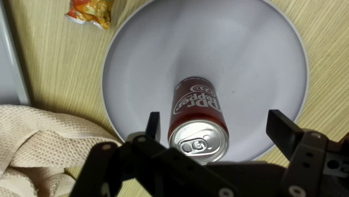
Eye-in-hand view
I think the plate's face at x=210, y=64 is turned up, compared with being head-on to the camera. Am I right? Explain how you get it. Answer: Normal (right, down, forward): x=-0.05, y=0.45, z=-0.89
Result: Nope.
